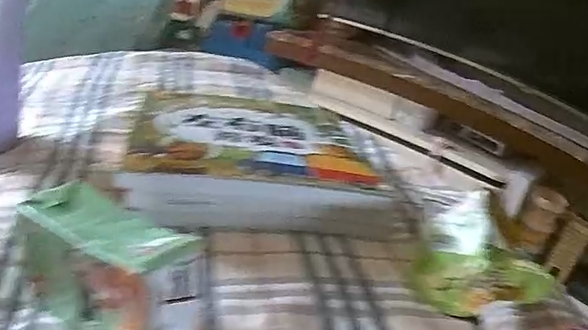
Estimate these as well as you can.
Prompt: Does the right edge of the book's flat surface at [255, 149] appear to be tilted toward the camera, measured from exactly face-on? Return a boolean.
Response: False

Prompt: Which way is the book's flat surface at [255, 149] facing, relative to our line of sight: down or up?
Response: Up.

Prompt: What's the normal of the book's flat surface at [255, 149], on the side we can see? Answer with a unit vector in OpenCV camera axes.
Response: (0.25, -0.90, -0.36)

